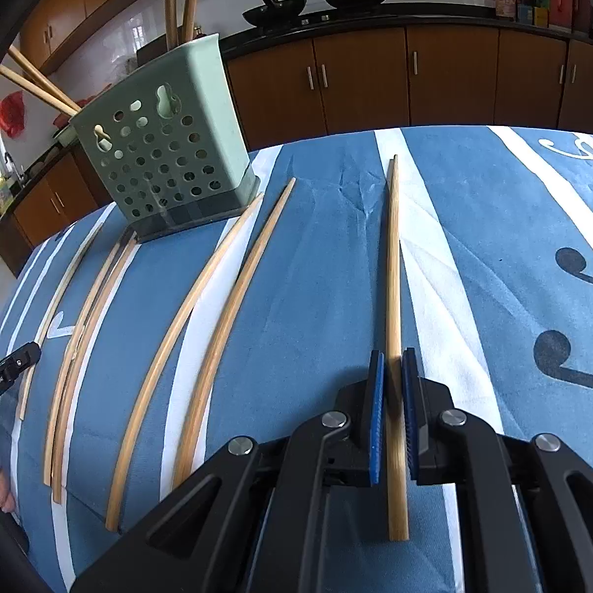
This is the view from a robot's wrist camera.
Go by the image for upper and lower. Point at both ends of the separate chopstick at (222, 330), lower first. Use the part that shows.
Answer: (178, 489) and (296, 179)
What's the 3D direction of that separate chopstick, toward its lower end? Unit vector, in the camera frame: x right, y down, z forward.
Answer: [-0.26, 0.80, -0.54]
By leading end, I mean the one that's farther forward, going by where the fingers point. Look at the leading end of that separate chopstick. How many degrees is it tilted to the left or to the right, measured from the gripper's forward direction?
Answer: right by 5 degrees
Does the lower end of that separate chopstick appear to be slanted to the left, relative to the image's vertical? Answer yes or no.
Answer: yes
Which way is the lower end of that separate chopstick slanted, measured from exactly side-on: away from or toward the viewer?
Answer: toward
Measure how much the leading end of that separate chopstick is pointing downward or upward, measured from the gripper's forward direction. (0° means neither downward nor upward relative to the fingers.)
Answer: up by 36 degrees
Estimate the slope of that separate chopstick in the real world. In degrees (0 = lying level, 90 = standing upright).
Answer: 1 degree
